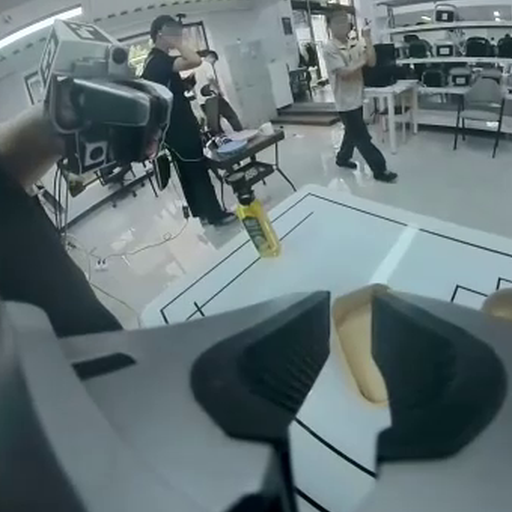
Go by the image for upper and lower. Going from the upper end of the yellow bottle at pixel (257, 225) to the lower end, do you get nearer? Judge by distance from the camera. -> no
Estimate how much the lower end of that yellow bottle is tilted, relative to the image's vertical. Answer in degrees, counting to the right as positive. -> 27
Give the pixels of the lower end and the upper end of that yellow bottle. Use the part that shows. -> (274, 257) and (241, 192)
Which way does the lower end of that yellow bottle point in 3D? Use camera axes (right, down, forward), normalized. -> x=0.41, y=0.68, z=0.61
